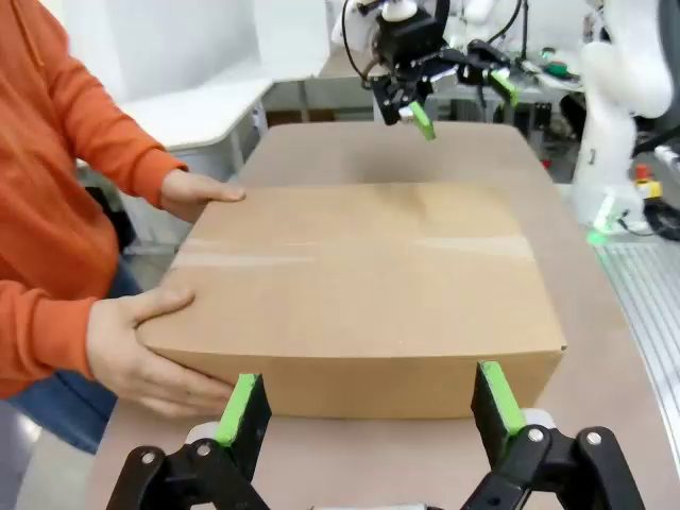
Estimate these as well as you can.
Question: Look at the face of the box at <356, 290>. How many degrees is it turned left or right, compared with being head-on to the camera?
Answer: 5° left

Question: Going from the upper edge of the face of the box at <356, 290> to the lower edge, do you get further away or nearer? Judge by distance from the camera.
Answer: Nearer

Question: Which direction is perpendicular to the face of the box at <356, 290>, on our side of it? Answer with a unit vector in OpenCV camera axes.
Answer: x=-0.10, y=-0.75, z=-0.65

